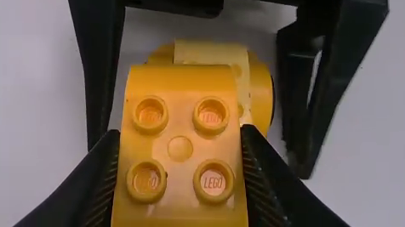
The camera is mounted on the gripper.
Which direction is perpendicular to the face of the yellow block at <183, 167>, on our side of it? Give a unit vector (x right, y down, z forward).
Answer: [0.10, -0.28, -0.95]
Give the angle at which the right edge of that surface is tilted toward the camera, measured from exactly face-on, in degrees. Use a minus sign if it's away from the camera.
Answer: -3
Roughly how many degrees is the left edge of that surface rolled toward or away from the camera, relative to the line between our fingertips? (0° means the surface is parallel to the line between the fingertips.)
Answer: 2 degrees toward
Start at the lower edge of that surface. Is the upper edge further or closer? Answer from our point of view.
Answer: further
